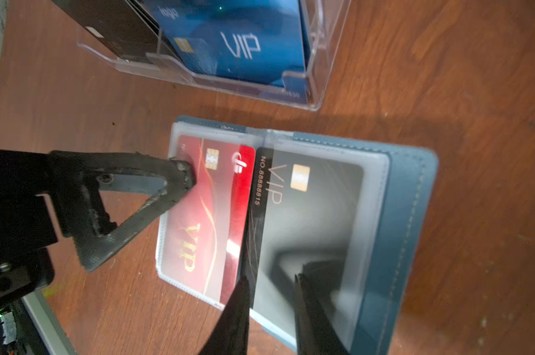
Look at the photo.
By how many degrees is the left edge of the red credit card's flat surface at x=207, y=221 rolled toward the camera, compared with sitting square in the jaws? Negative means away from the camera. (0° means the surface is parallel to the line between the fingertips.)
-21
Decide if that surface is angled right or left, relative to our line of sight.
left
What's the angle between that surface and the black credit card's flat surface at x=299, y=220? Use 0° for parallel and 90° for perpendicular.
7°
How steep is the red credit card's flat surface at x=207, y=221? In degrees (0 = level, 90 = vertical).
4°
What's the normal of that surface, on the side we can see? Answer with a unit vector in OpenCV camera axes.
(-0.37, 0.03, -0.93)
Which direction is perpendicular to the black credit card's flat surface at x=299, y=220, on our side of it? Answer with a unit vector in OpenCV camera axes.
(-0.48, 0.03, -0.88)
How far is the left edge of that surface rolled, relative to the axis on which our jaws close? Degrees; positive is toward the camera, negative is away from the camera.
-28
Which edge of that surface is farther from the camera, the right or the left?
the left edge
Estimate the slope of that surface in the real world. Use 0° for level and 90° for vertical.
4°
